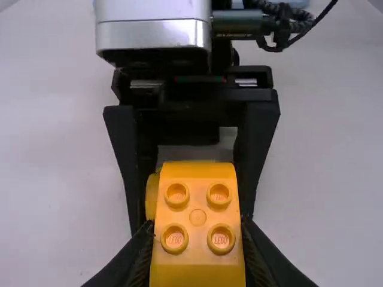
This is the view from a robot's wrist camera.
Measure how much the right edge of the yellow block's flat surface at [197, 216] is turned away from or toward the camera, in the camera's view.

toward by 1°

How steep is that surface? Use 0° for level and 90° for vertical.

8°

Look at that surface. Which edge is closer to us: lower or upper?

lower

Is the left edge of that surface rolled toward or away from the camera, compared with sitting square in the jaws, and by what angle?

away by 1°

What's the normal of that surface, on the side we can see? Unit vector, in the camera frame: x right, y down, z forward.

[-0.04, -0.55, -0.83]

